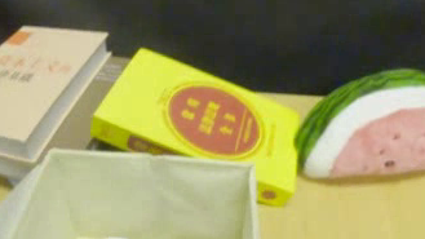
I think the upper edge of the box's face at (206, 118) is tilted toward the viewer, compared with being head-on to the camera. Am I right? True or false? false
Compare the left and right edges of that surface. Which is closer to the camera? the left edge
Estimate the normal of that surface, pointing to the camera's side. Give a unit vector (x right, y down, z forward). [0.41, -0.61, -0.68]
